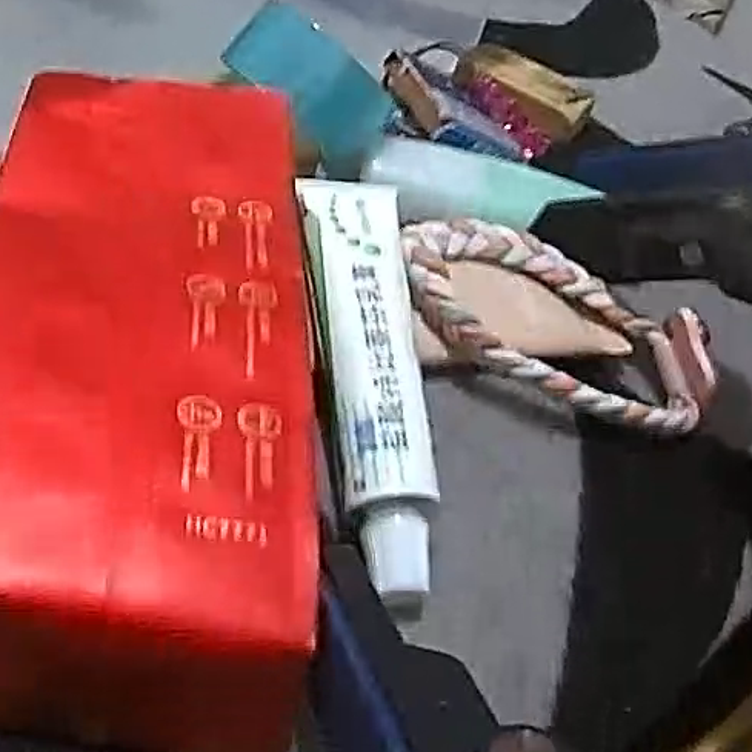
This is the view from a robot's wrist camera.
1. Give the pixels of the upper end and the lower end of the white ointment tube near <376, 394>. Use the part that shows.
<340, 173> and <402, 617>
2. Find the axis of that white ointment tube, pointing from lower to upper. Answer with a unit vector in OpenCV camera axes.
(-0.13, -0.85, 0.51)
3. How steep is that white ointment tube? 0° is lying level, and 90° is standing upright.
11°
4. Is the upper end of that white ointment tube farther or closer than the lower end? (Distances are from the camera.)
farther
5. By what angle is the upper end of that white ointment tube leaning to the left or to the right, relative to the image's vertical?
left by 8°
